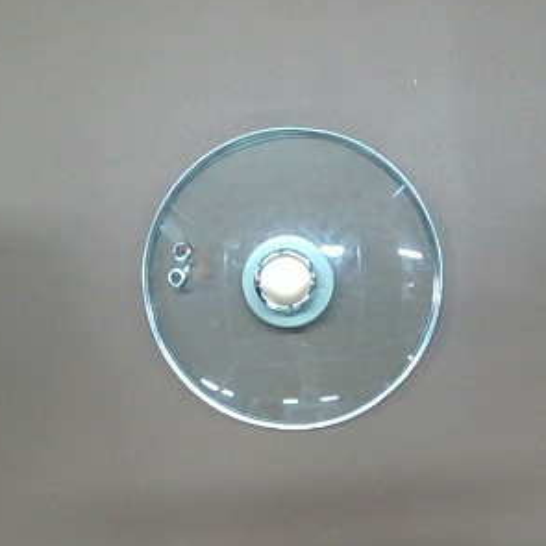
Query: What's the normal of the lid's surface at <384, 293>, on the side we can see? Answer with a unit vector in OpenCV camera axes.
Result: (-0.07, -0.05, -1.00)
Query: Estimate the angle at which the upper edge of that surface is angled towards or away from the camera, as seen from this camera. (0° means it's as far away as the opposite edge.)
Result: Away from the camera by 1°.
